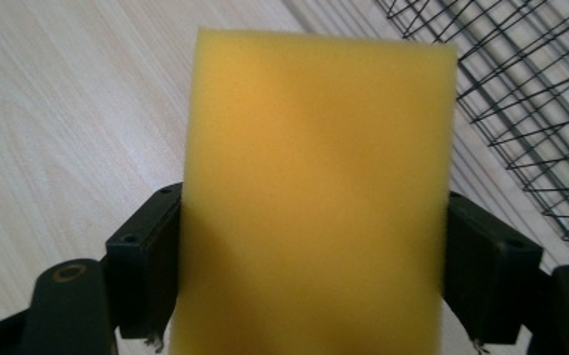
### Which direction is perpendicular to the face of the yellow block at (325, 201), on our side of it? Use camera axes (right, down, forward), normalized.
[0.04, 0.01, -1.00]

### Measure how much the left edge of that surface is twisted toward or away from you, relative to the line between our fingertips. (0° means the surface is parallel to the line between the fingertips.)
0°

